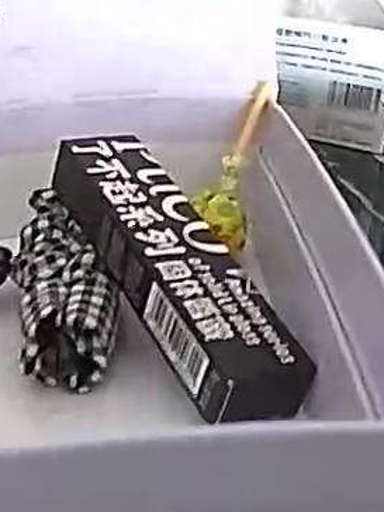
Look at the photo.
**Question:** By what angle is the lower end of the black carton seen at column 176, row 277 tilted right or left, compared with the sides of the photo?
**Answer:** Right by 35°.

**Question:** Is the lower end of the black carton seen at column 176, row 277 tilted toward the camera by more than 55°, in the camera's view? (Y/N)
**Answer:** N

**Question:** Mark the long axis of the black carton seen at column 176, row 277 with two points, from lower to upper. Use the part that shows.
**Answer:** column 276, row 426 and column 74, row 133

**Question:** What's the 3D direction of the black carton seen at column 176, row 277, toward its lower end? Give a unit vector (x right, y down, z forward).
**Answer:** [0.41, 0.60, -0.68]

